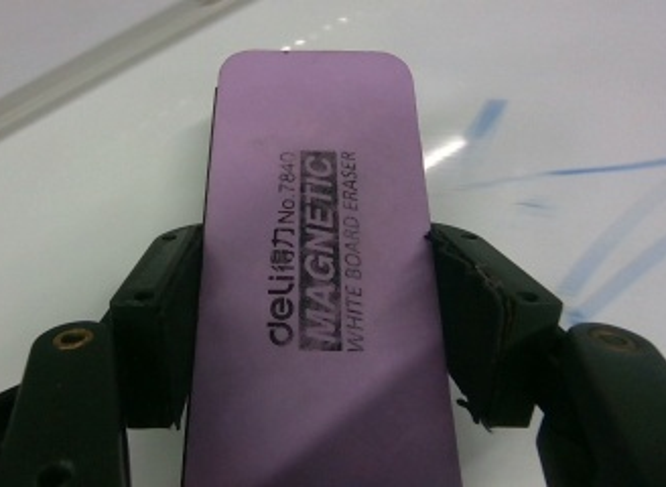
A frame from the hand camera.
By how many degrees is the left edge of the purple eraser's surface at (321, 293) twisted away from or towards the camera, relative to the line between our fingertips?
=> 0°
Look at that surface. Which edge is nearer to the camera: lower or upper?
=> the lower edge
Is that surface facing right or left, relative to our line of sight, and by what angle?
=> right by 7°
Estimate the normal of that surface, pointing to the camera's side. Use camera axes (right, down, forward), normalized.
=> [0.13, -0.34, -0.93]
